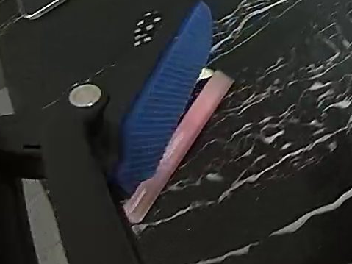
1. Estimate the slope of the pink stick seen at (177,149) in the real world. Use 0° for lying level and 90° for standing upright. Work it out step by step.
Ends: lower (131,222); upper (224,74)
Axis, upper to lower (right, down, forward): [-0.52, 0.82, 0.24]
Up: [-0.37, 0.01, -0.93]
Result: 1 degree
